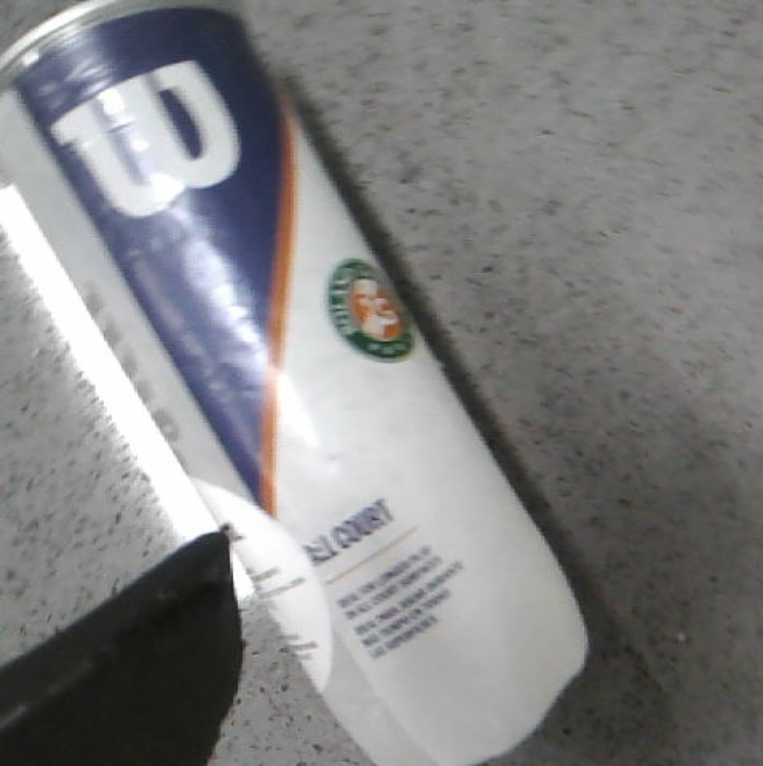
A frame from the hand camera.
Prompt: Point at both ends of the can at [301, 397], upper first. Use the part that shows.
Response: [67, 10] and [511, 747]

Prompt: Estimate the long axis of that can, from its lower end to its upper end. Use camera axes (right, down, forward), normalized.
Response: (-0.50, -0.86, -0.05)

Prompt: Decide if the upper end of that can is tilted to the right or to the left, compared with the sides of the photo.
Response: to the left

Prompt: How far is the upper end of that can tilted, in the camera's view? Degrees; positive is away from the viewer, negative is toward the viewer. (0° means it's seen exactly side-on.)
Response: -1

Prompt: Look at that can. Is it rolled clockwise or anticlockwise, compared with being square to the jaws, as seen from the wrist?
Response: anticlockwise

